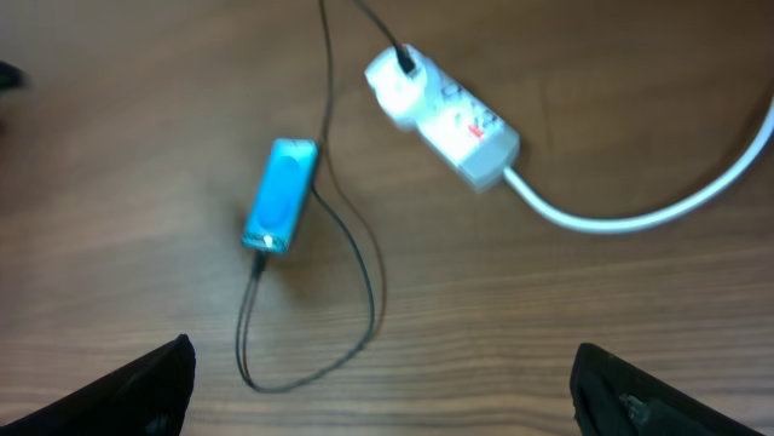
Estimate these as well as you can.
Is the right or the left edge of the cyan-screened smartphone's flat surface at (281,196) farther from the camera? left
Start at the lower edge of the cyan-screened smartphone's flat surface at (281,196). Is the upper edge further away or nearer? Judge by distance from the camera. further away
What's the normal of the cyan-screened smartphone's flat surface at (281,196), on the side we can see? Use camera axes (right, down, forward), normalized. (-0.35, -0.31, -0.88)
